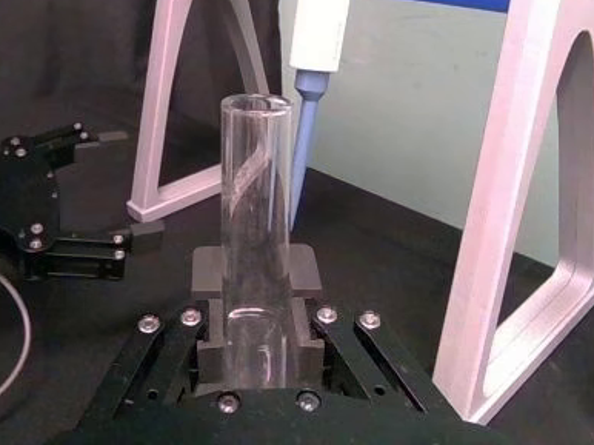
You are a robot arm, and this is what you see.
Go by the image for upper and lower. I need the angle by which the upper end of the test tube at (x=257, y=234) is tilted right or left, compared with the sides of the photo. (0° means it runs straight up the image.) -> Left by 2°.
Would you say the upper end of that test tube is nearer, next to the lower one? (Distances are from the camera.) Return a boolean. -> True
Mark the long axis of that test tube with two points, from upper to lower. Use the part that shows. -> (x=253, y=94) and (x=262, y=389)
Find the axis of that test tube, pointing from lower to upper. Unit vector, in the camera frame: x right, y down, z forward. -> (-0.01, -0.93, -0.36)
